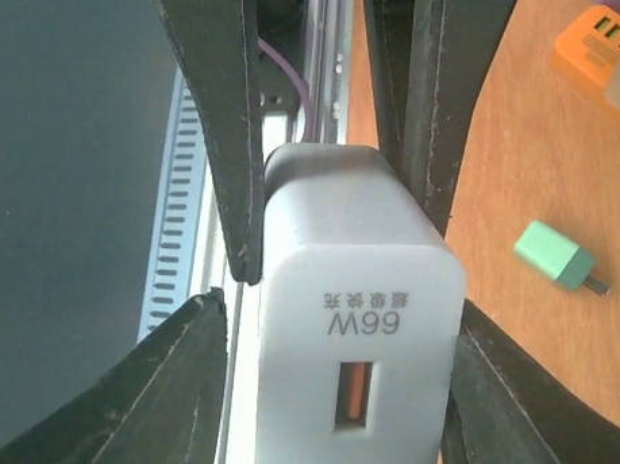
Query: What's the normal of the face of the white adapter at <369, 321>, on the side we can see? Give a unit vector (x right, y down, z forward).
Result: x=0.07, y=0.41, z=-0.91
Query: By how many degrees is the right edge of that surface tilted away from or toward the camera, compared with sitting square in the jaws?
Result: Away by 6°.
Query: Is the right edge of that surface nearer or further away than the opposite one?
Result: Further away.
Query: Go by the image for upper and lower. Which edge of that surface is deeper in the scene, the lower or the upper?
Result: Lower.
